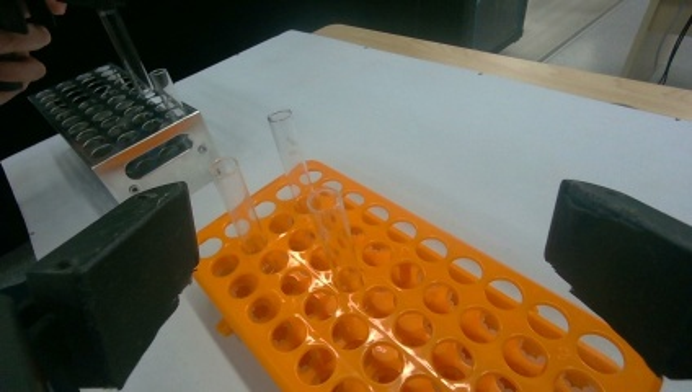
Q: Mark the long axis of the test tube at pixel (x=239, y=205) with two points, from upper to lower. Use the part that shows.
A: (x=221, y=158) and (x=257, y=252)
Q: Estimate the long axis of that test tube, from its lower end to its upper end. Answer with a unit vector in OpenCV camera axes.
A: (-0.04, -0.69, -0.72)
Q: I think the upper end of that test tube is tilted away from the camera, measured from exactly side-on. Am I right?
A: no
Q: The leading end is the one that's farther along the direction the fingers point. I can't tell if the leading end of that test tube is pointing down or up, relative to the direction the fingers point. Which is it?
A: down
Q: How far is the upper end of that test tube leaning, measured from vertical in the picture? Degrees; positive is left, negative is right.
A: 21
